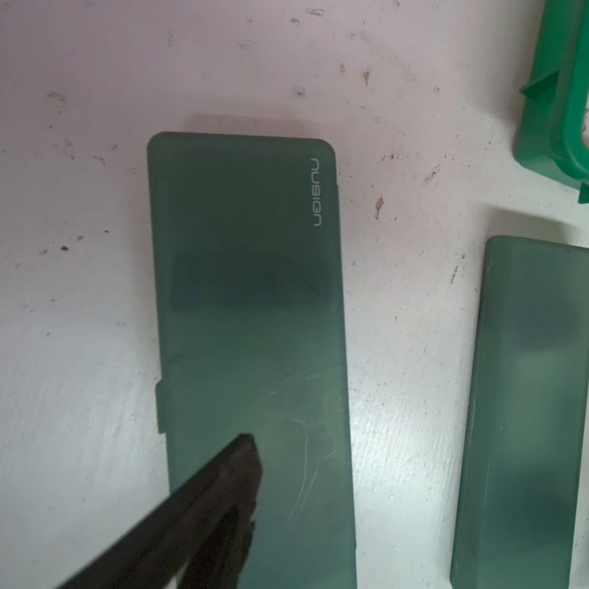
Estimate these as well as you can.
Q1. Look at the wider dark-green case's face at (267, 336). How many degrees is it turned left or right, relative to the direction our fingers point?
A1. 27 degrees right.

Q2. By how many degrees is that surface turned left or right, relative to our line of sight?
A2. 1 degree right.

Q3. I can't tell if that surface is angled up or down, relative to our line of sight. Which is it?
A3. Down.

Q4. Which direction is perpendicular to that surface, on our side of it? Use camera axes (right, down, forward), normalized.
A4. [0.07, 0.14, -0.99]

